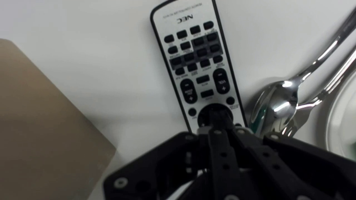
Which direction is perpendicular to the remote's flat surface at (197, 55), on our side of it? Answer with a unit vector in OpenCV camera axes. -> (-0.03, 0.26, -0.97)
